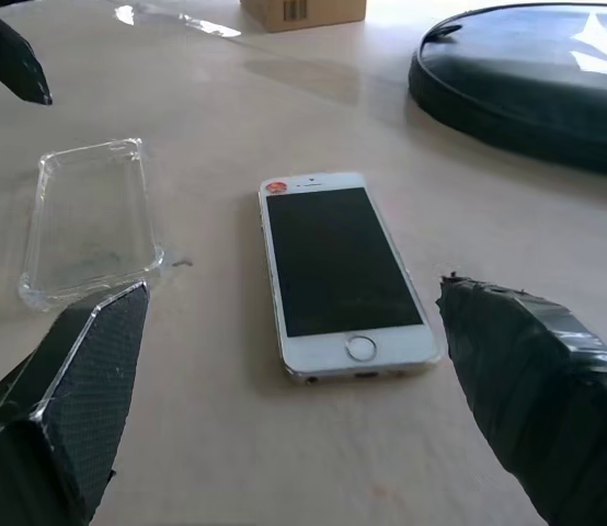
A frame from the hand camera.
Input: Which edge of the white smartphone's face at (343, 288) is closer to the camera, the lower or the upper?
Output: Lower.
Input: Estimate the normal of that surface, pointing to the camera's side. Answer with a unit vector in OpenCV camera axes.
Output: [0.02, -0.71, -0.71]
